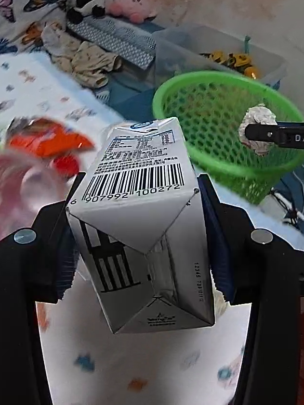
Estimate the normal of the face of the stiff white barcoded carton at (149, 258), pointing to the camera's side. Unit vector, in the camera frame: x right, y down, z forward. x=-0.05, y=0.36, z=-0.93
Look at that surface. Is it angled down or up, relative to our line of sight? down
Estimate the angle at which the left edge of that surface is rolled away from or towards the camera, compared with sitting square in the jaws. away by 6 degrees
